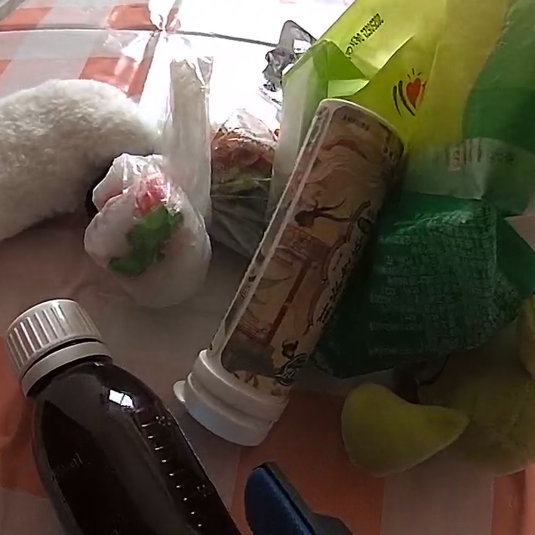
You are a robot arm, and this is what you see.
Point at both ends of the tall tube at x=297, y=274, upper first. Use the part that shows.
x=362, y=108 and x=214, y=434
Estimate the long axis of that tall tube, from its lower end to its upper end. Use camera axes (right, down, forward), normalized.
(0.43, -0.90, -0.05)
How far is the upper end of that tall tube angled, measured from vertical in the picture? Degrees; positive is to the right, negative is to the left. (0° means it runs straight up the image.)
24
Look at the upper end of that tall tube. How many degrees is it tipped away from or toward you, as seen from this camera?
2 deg toward
